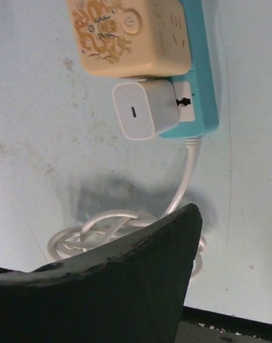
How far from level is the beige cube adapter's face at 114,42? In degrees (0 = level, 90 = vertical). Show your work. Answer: Normal (right, down, forward): x=-0.53, y=0.26, z=-0.81
Up: x=-0.59, y=0.28, z=-0.76
Result: 4°.
